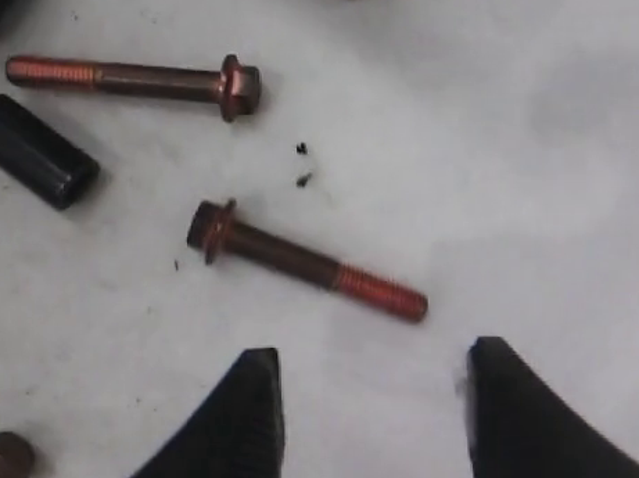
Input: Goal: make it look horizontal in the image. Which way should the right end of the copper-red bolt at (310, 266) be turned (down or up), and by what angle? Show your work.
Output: Ends: right (427, 311); left (192, 221)
Result: Turn it up by 21°.
